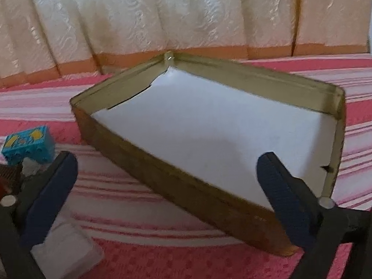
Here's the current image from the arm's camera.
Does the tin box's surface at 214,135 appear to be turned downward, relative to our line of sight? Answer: No.
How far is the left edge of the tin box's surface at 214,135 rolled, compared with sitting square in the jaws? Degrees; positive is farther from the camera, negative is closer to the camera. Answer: 8
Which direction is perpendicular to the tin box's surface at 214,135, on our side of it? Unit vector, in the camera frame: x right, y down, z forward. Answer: x=-0.09, y=-0.74, z=-0.67
